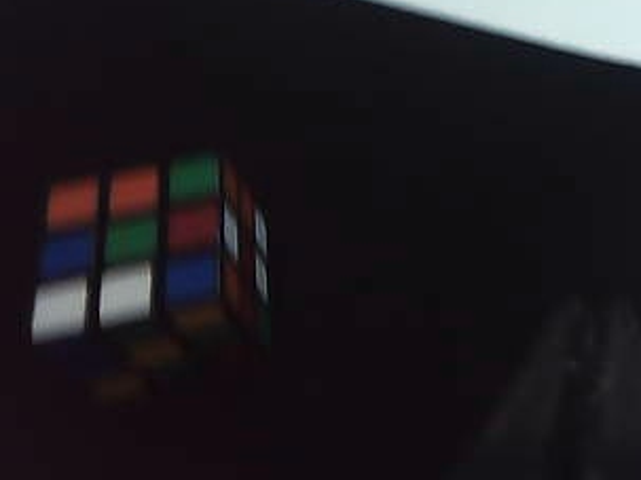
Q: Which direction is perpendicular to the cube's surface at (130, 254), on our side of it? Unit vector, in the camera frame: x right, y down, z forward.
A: x=-0.23, y=-0.45, z=-0.86
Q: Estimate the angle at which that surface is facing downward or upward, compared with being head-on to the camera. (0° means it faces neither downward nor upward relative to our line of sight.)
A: 29 degrees up.
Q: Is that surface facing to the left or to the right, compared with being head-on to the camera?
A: Left.
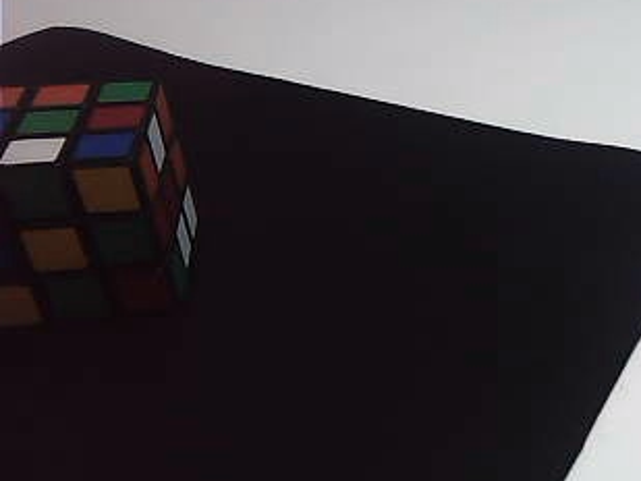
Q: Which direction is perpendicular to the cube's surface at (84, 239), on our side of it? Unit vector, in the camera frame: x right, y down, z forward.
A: x=0.01, y=0.56, z=-0.83
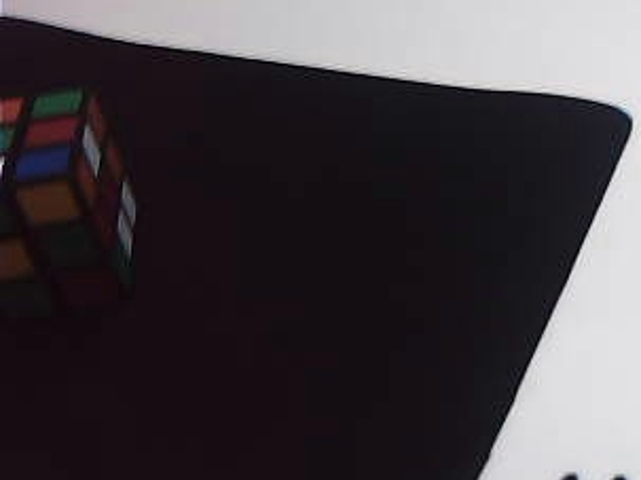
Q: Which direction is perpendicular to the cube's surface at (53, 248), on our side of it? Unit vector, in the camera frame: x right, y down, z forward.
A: x=0.11, y=0.63, z=-0.77
